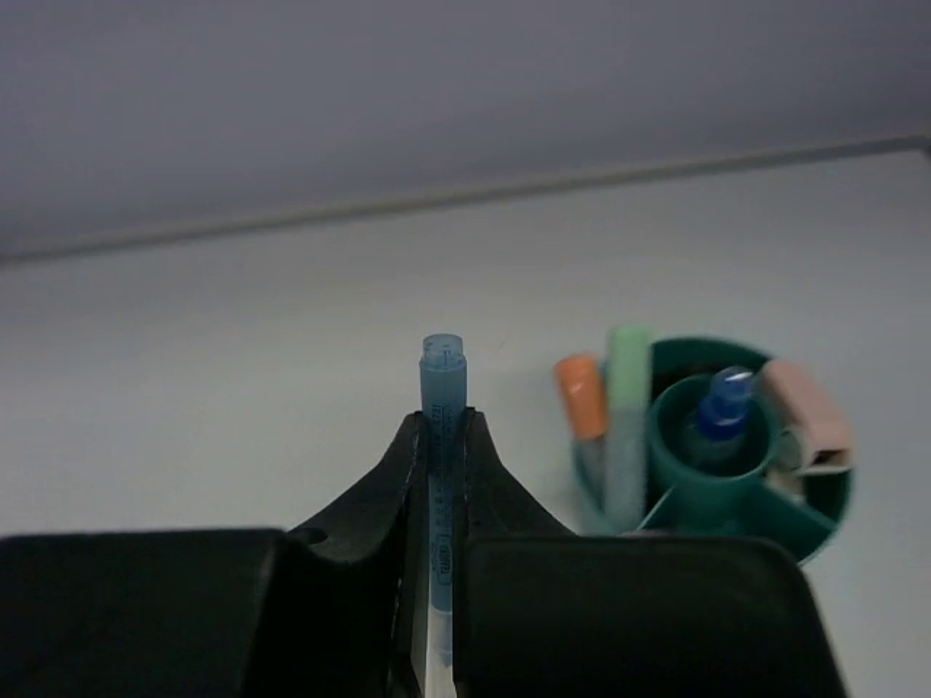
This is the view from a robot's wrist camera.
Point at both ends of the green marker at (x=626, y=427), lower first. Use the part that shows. (x=623, y=532) and (x=628, y=326)
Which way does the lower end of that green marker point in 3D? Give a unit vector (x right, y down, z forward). (0.00, 1.00, 0.08)
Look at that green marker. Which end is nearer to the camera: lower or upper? Upper.
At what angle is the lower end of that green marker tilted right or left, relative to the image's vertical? 1° left.
